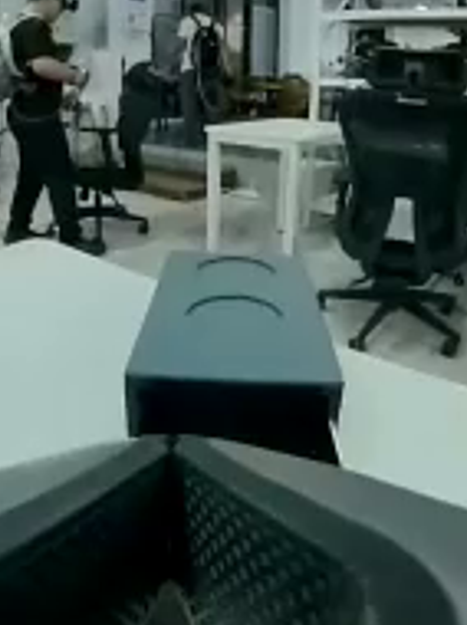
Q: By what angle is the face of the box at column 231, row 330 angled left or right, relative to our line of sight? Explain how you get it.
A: Normal (right, down, forward): x=0.04, y=-0.88, z=-0.47
Result: right by 4 degrees
